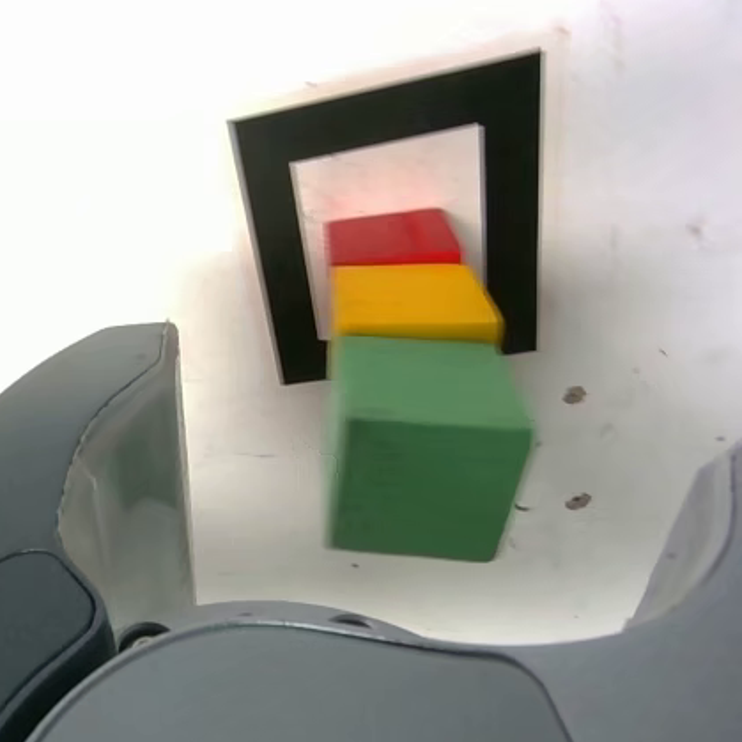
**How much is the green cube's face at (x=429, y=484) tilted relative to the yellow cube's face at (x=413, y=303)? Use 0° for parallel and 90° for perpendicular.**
88°

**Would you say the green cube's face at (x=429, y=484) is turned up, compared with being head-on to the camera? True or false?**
false

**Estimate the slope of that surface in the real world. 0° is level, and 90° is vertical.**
3°

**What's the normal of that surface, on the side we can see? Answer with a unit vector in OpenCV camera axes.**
[0.05, 0.49, -0.87]

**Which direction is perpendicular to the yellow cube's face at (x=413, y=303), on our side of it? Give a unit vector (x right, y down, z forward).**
[0.04, -0.85, -0.52]

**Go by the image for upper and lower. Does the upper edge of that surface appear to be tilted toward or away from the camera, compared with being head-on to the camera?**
away

